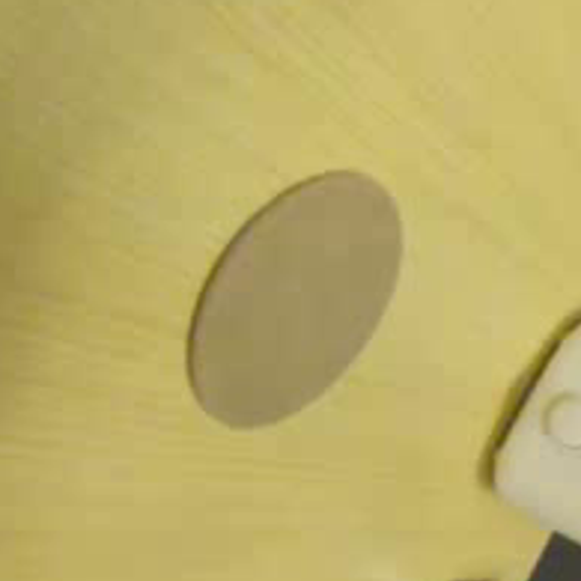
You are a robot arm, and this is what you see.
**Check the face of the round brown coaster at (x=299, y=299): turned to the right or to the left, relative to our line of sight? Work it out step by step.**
Normal (right, down, forward): x=0.69, y=0.44, z=-0.57
Result: right

